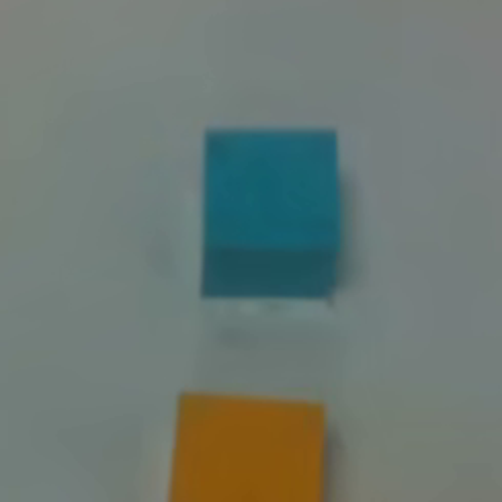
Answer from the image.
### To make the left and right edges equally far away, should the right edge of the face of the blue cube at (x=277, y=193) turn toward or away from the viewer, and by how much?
Turn it 7° toward the viewer

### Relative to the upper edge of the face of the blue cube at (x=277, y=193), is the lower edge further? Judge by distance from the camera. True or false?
False

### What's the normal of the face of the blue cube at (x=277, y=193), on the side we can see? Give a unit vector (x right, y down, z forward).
x=0.09, y=-0.46, z=-0.88

